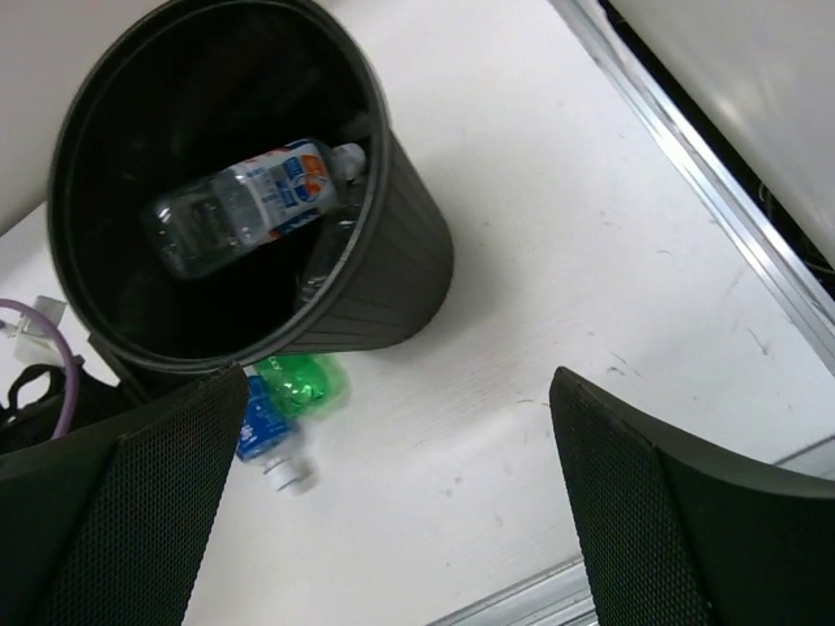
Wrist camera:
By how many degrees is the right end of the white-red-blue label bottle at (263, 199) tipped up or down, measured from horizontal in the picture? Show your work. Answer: Ends: right (363, 150); left (157, 252)
Result: up by 26 degrees
